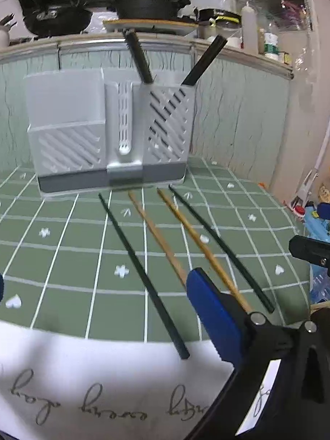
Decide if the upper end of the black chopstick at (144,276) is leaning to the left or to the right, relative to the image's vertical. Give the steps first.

Ends: upper (98,194); lower (187,359)
Result: To the left

